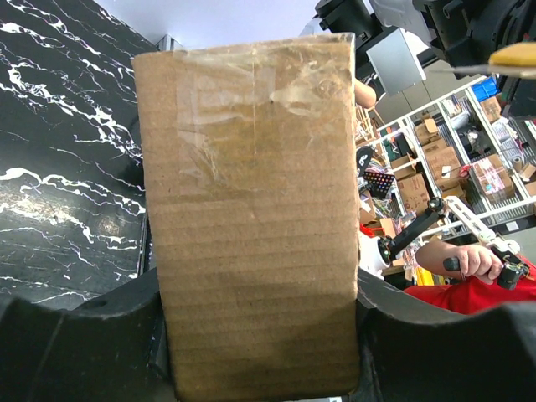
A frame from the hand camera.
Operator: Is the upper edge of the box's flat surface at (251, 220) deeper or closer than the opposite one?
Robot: Closer
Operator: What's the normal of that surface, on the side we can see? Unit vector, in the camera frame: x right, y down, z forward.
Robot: x=0.01, y=0.11, z=-0.99
